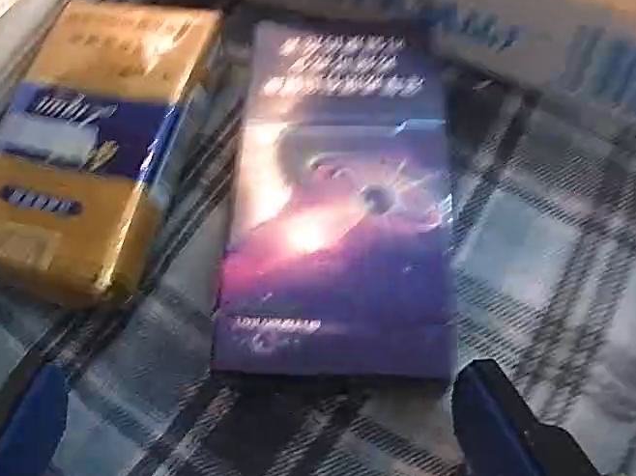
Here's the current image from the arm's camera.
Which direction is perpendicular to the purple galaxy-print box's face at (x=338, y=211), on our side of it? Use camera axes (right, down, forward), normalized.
(-0.05, -0.41, -0.91)

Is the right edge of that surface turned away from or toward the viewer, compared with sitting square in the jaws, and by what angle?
Toward by 9°.

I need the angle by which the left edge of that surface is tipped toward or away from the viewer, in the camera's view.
Away by 2°.

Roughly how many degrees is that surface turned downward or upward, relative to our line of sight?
Up by 27°.

